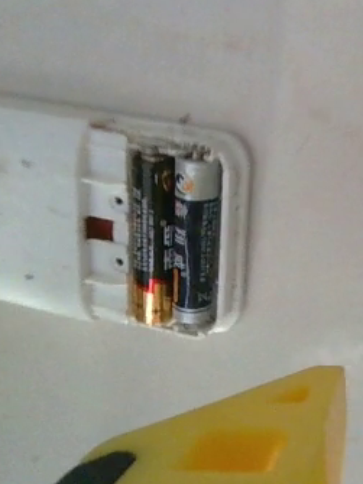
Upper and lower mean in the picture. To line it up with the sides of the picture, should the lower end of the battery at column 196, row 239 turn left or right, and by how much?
Turn it right by 3°.
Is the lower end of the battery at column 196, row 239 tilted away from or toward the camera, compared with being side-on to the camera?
Away.
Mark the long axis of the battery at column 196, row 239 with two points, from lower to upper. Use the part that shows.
column 192, row 327 and column 200, row 153
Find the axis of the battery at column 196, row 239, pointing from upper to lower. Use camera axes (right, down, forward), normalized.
(-0.03, 0.95, 0.30)
